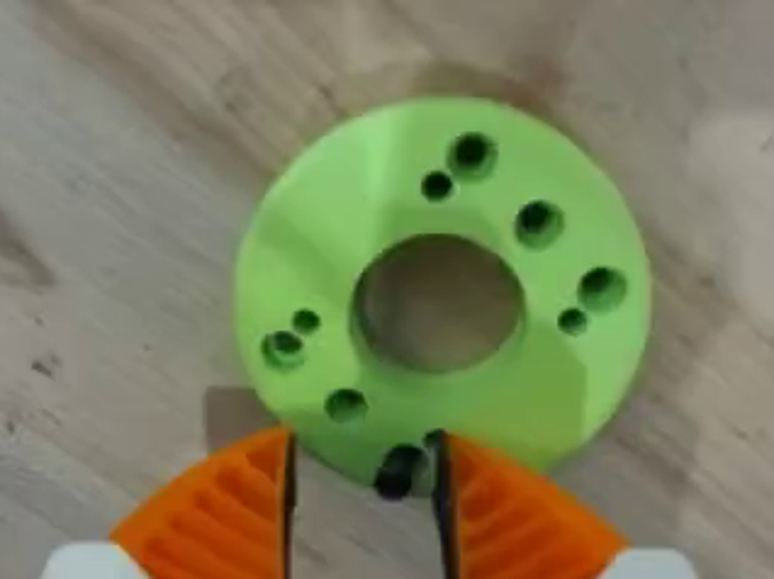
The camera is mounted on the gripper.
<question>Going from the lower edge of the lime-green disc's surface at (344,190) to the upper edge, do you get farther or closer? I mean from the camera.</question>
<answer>closer</answer>
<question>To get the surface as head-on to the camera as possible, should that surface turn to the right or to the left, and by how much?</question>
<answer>turn it 5° right</answer>
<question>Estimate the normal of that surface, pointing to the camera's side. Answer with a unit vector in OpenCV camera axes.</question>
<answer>(-0.04, 0.28, -0.96)</answer>
